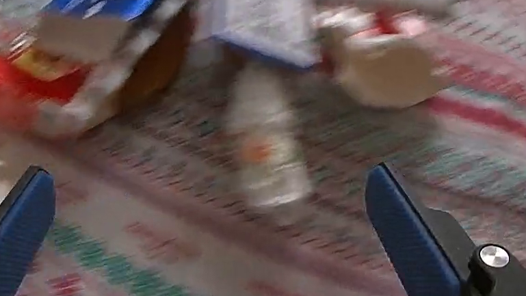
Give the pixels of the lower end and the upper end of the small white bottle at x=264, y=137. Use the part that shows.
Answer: x=280, y=209 and x=248, y=64
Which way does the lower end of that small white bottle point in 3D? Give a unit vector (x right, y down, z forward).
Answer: [0.21, 0.95, -0.24]
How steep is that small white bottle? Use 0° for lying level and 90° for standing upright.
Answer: 7 degrees
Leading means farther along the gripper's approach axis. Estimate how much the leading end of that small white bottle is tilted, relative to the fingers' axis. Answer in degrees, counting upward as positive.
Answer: 47
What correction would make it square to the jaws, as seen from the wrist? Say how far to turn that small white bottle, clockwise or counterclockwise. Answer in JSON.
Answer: {"turn": "CW", "degrees": 13}
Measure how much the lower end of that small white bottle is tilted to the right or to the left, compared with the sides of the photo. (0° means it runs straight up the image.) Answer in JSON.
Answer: {"direction": "right", "degrees": 13}
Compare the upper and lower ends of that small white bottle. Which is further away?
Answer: Upper
